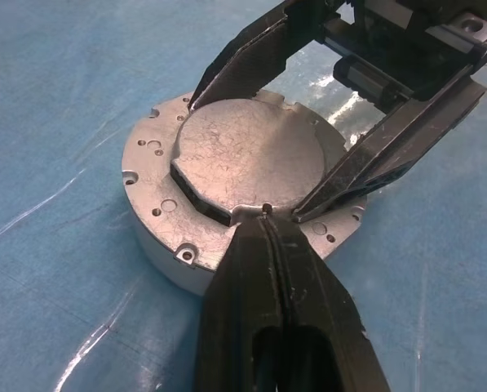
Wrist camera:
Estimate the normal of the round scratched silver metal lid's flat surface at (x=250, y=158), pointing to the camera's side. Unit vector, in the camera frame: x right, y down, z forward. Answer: x=0.16, y=-0.55, z=-0.82
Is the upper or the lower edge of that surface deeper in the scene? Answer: upper
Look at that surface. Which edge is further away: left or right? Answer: right
